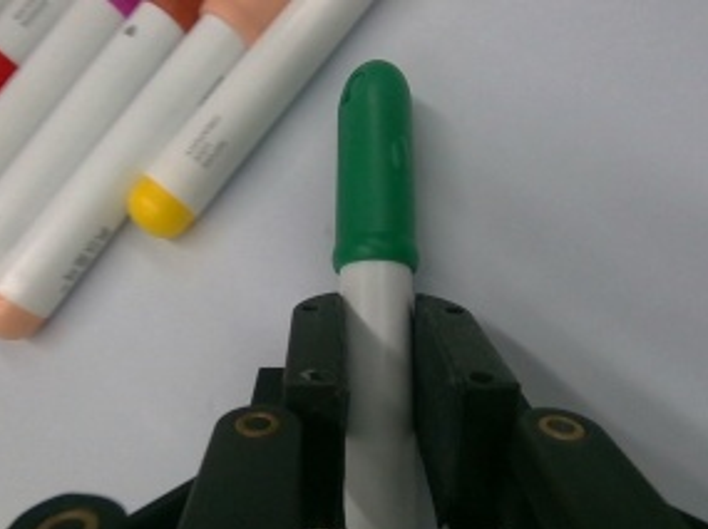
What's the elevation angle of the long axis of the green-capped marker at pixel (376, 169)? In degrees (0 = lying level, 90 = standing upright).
3°.
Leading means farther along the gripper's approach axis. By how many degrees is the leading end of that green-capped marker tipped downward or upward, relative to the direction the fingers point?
57° up.
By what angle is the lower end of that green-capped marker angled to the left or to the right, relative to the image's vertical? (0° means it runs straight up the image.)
1° right.
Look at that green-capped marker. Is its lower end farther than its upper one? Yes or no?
No.
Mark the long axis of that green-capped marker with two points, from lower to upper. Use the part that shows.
(377, 269) and (374, 61)
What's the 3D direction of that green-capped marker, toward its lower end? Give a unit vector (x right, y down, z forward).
x=0.00, y=0.94, z=-0.34
